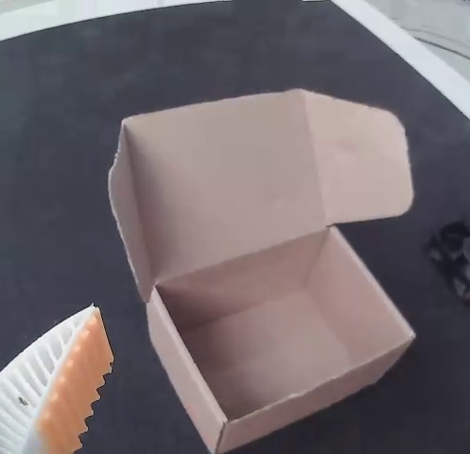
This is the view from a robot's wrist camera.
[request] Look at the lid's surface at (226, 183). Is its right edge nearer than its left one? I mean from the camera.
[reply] No.
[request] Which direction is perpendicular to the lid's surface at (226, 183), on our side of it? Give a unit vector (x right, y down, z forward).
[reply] x=0.47, y=0.11, z=-0.87
